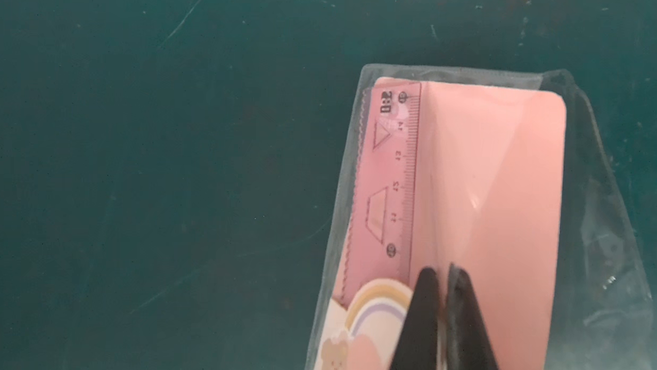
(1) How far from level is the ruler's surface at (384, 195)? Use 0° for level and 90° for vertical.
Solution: 12°.
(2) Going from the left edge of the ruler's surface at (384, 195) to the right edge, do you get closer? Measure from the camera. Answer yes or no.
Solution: Yes.
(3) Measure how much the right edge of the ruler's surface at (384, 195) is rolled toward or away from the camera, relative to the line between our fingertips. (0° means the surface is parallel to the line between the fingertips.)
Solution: 16° toward.
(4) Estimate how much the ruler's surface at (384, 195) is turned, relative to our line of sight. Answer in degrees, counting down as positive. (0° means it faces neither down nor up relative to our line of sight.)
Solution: -6
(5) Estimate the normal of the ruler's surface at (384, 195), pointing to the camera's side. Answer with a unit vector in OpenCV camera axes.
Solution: (-0.54, -0.13, -0.83)
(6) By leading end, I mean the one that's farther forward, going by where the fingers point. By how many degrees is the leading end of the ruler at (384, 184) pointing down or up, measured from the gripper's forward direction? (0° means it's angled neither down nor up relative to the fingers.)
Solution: 45° up.
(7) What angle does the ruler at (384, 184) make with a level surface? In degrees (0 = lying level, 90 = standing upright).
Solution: 6°.
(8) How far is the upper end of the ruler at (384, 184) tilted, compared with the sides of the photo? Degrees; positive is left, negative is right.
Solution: -6
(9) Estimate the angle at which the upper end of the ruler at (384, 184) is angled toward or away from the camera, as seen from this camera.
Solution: 5° away.
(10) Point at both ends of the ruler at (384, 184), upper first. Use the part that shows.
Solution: (396, 79) and (371, 305)
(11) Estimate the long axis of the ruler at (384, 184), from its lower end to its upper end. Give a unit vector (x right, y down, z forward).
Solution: (0.13, -0.99, 0.07)
